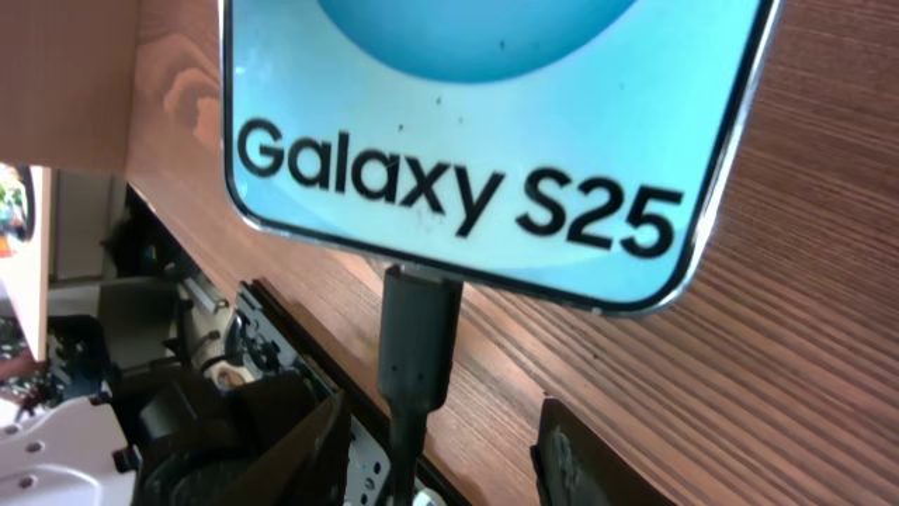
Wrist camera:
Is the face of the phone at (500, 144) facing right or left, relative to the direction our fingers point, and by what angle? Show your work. Normal (right, down, forward): [-0.29, 0.24, -0.93]
Fingers: [0.00, -0.42, 0.91]
Result: 17 deg left
